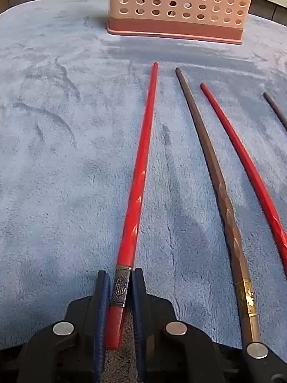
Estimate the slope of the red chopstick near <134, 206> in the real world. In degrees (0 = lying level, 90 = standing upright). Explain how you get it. Ends: lower <109, 350>; upper <156, 62>
Axis, upper to lower (right, down, forward): (-0.12, 0.81, -0.58)
Up: (0.10, -0.56, -0.82)
Result: 1 degree
